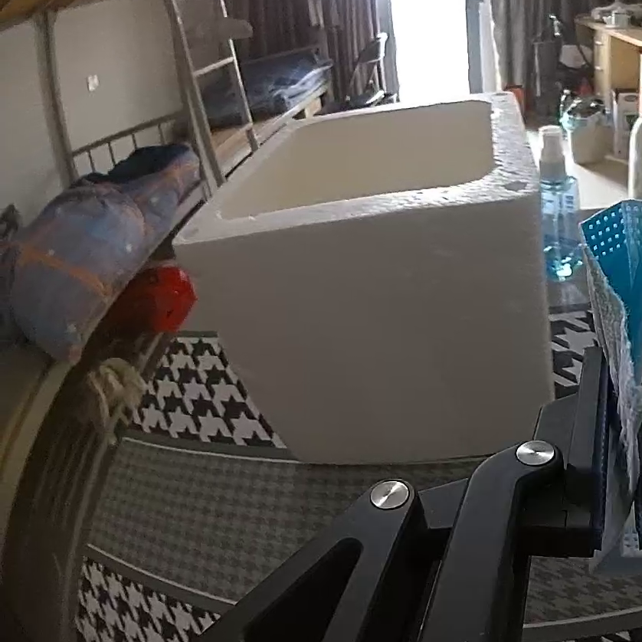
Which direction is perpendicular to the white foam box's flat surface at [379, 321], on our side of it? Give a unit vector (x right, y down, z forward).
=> x=-0.23, y=0.65, z=-0.72
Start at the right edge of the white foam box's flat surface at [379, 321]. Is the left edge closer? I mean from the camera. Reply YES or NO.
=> NO
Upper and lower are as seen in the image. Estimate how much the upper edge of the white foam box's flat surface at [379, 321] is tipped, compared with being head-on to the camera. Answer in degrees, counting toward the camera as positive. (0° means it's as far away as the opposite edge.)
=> 41
